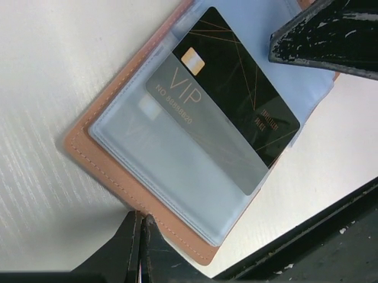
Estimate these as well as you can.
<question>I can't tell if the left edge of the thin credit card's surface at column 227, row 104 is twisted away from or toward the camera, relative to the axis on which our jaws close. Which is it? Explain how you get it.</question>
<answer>Normal (right, down, forward): x=0.51, y=-0.03, z=-0.86
Line between the fingertips: x=0.99, y=0.00, z=0.15
Result: Toward.</answer>
